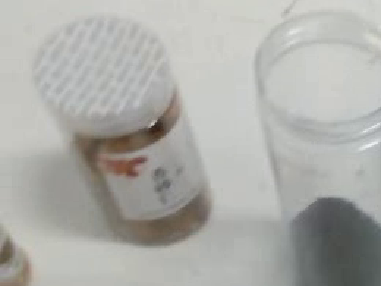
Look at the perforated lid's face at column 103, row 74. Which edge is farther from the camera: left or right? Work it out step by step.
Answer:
Normal (right, down, forward): (-0.17, -0.60, -0.78)
Result: the left edge
